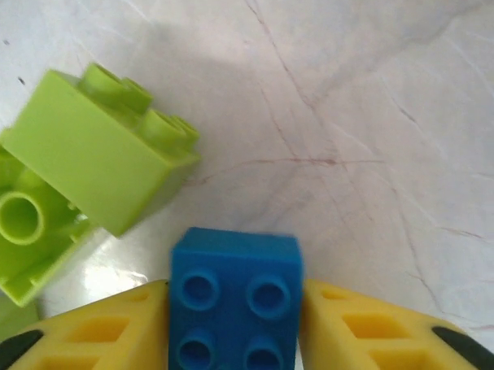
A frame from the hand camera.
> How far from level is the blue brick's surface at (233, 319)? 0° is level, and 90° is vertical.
3 degrees
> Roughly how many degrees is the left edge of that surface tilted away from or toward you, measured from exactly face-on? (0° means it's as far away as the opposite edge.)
3 degrees away from me
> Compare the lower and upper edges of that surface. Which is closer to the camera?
the upper edge
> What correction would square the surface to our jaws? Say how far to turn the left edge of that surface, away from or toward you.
turn it 3 degrees toward me
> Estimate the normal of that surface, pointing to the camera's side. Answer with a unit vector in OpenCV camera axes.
(-0.01, 0.14, -0.99)
